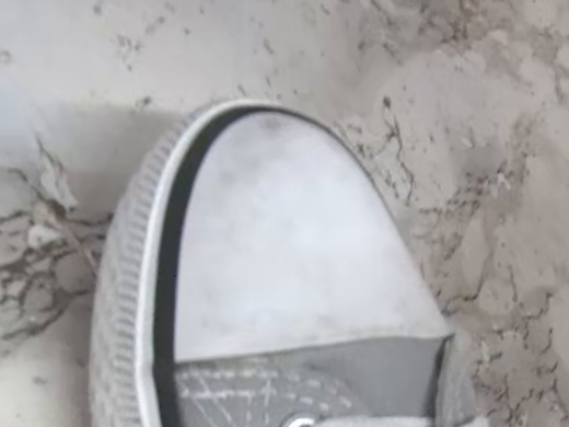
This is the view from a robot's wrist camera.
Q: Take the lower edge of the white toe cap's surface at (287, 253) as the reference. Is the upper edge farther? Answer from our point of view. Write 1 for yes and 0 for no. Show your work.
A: Normal (right, down, forward): [0.44, -0.57, -0.69]
Result: 1
